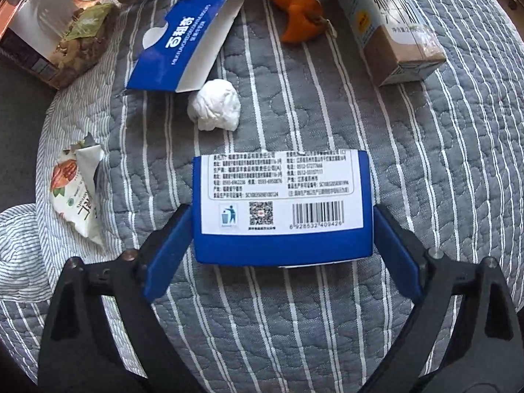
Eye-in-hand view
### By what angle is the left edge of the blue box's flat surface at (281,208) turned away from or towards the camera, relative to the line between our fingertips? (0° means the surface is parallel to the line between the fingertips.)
2° away from the camera.

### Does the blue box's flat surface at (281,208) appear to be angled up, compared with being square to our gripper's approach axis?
Yep.

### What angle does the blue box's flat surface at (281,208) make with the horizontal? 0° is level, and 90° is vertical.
2°.

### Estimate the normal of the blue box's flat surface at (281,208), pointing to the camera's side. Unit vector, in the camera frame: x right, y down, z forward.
x=-0.10, y=-0.02, z=-1.00

